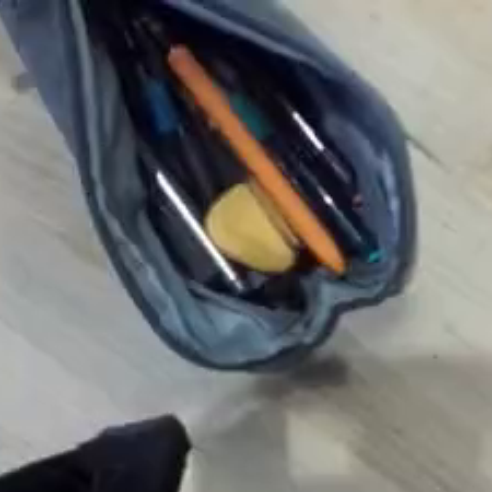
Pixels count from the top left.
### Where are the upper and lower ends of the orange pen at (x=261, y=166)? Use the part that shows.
(x=172, y=48) and (x=342, y=273)

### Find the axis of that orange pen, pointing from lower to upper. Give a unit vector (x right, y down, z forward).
[-0.60, -0.79, 0.14]

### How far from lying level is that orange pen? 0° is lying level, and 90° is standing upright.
1 deg.

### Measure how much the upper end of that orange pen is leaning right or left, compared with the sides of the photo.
Left by 37 deg.

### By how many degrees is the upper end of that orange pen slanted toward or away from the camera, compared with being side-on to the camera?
Away from the camera by 12 deg.

